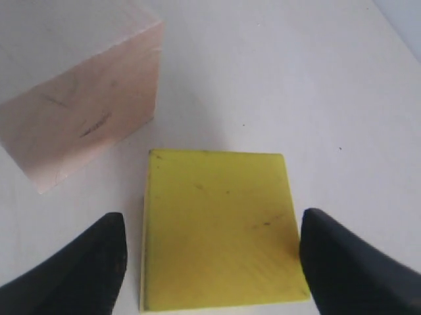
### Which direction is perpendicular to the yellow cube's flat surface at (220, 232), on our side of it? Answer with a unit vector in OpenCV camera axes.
x=0.19, y=-0.44, z=-0.88

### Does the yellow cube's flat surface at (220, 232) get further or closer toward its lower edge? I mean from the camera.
closer

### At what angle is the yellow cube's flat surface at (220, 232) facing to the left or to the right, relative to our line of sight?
13 degrees right

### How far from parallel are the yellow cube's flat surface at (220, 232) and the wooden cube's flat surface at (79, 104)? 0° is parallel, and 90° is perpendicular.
88 degrees

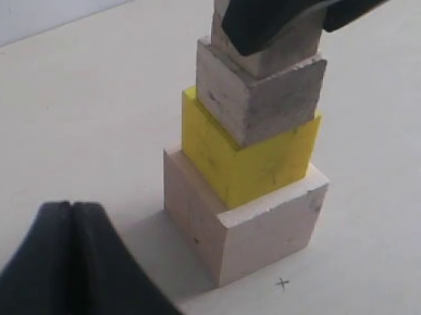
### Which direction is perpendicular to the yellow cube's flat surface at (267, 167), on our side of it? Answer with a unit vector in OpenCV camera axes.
x=0.51, y=0.67, z=-0.53

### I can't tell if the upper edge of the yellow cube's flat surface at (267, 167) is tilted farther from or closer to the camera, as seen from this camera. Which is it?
closer

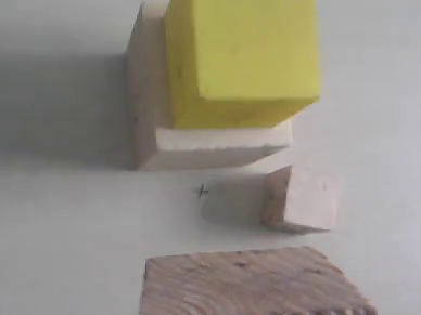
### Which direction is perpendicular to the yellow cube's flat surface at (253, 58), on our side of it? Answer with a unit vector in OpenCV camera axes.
x=0.25, y=-0.14, z=-0.96

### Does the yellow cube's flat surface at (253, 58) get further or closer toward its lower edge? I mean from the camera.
closer

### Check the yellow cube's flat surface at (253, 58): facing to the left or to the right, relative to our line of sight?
right

